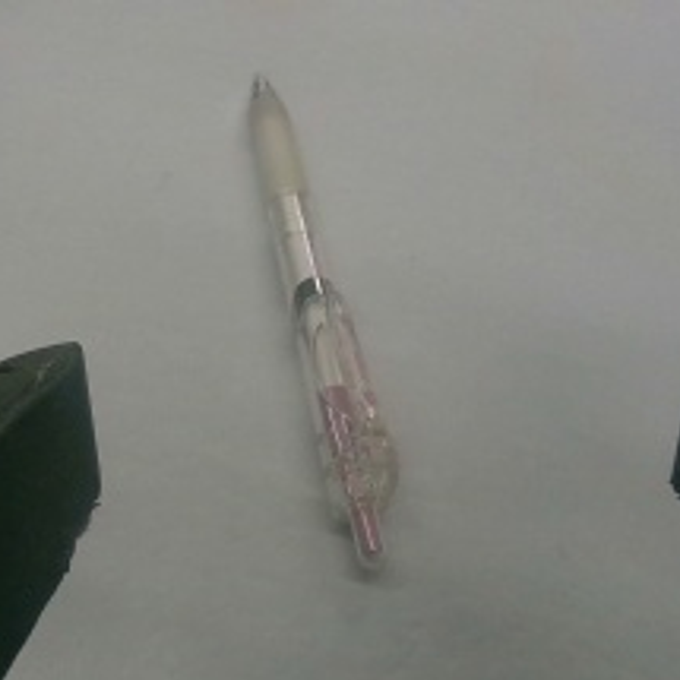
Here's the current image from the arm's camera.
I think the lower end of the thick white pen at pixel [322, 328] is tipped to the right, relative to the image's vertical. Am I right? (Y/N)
Y
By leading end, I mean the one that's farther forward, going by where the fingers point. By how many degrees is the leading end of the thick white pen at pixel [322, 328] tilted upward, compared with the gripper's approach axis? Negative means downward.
40
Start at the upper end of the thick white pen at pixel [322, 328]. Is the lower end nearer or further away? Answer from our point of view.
nearer
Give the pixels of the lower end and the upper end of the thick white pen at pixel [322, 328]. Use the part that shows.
[385, 564] and [255, 78]
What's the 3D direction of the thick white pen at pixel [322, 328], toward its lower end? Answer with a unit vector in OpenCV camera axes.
x=0.23, y=0.79, z=-0.56
